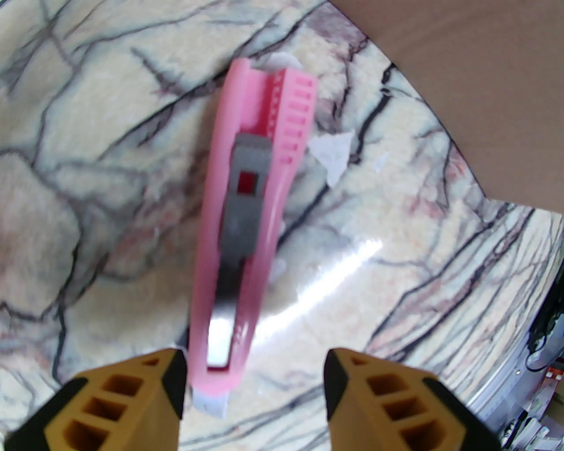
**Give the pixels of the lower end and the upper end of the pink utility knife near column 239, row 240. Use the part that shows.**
column 209, row 414 and column 273, row 63

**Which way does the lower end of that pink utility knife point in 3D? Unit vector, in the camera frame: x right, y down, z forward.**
x=-0.20, y=0.97, z=0.17

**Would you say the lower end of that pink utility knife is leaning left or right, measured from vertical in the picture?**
left

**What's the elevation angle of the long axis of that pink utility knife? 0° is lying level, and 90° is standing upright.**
3°

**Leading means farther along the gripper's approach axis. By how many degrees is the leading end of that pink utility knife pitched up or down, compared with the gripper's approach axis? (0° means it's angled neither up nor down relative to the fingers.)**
up by 73°

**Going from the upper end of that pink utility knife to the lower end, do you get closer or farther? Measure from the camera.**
farther

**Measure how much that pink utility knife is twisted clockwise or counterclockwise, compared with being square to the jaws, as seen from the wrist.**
clockwise by 11°

